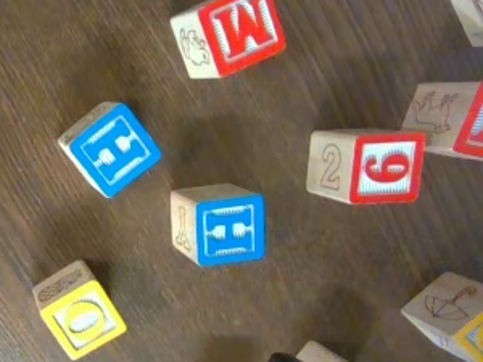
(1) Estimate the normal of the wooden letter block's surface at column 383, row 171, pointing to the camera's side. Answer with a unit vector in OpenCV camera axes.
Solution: (0.42, 0.20, -0.89)
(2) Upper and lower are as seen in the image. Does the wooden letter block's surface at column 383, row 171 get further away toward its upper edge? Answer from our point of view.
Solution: no
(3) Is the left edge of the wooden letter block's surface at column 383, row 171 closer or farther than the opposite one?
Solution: closer
